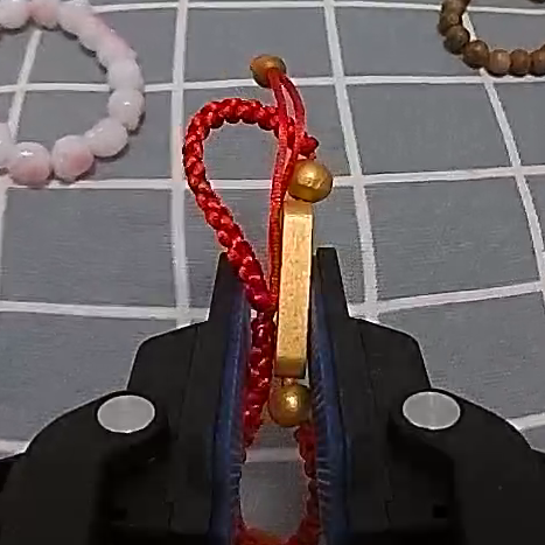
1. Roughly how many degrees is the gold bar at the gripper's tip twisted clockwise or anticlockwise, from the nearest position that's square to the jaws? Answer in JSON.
{"direction": "clockwise", "degrees": 4}
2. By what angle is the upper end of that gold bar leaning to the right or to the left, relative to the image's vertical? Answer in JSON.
{"direction": "right", "degrees": 3}
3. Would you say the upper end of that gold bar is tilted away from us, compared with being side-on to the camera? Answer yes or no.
yes
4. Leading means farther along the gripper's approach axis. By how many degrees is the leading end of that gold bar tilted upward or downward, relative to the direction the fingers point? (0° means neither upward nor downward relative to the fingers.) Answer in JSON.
{"direction": "up", "degrees": 52}
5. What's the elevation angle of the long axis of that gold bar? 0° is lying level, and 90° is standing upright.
17 deg
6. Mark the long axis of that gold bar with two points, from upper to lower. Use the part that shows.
297,195 and 289,379
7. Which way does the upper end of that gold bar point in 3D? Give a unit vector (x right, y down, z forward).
(0.05, -0.98, 0.17)
